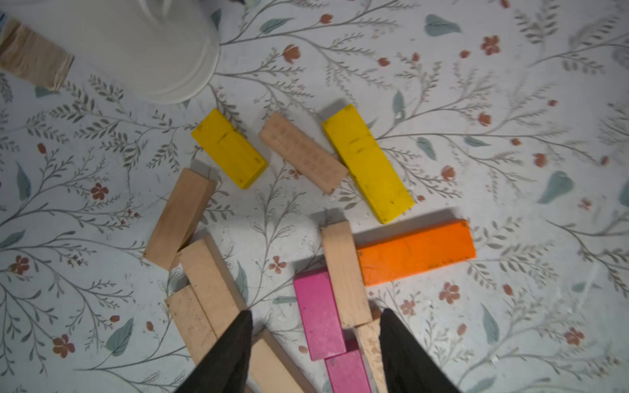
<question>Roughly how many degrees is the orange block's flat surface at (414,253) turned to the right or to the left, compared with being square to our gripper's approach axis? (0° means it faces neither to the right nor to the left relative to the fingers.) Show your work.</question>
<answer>Normal (right, down, forward): [-0.03, -0.02, -1.00]
Fingers: [0.00, -0.46, 0.89]
Result: left by 2°</answer>
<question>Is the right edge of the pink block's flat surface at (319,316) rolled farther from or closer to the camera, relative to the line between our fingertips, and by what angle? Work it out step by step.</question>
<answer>Normal (right, down, forward): [-0.03, -0.01, -1.00]
Line between the fingertips: [1.00, 0.00, 0.00]
Result: closer by 2°</answer>
